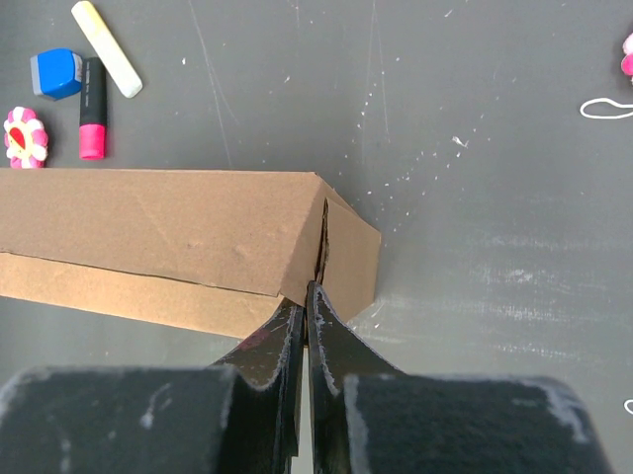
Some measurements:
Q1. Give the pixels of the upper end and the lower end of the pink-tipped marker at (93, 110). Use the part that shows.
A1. (93, 57) and (92, 160)

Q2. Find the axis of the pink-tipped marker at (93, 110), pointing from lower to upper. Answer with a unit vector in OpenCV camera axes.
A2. x=-0.04, y=-1.00, z=0.09

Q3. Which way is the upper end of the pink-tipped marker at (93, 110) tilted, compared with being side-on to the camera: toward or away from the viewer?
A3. away from the viewer

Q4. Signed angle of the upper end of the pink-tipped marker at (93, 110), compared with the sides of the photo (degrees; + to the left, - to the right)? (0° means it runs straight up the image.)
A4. -1

